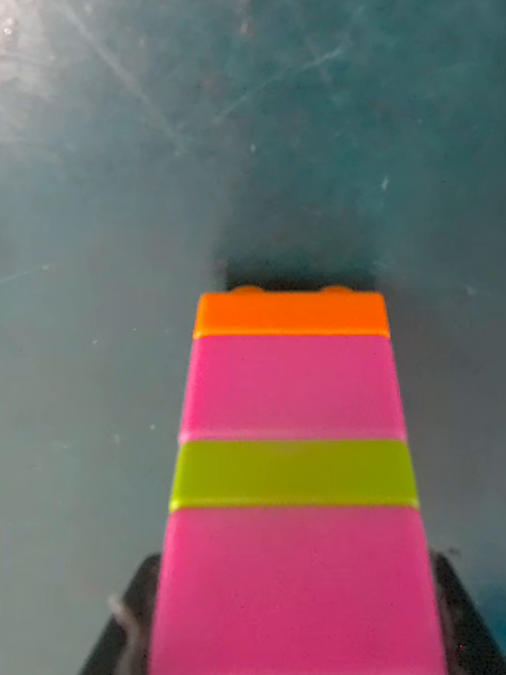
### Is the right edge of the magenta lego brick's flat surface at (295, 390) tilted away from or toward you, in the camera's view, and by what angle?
4° away from me

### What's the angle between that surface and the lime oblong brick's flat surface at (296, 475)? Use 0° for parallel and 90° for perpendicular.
0°

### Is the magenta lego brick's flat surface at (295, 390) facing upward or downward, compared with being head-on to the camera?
Upward

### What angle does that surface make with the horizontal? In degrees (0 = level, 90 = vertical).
87°

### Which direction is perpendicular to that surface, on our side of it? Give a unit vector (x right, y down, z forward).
(0.01, -0.75, -0.66)

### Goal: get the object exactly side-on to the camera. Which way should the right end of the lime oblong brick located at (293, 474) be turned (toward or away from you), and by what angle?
Turn it 3° toward me

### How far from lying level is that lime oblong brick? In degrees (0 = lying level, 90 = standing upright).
3°

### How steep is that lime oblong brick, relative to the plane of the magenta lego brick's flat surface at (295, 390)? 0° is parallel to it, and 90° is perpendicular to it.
1°

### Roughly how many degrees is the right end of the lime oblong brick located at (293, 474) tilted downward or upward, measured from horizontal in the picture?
0°

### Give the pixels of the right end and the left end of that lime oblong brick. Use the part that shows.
(416, 473) and (171, 475)

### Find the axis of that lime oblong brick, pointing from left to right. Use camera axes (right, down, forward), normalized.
(1.00, 0.00, 0.00)

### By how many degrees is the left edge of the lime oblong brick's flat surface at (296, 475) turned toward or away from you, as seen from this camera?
3° toward me

